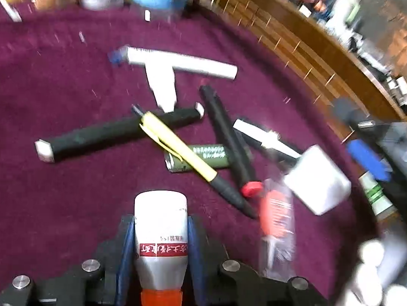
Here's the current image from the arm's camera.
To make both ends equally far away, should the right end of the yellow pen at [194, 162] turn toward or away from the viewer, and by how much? turn it 10 degrees toward the viewer
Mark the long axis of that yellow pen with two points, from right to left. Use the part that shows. [256, 217] and [131, 108]
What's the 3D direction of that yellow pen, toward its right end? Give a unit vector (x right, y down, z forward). (0.74, 0.65, 0.15)
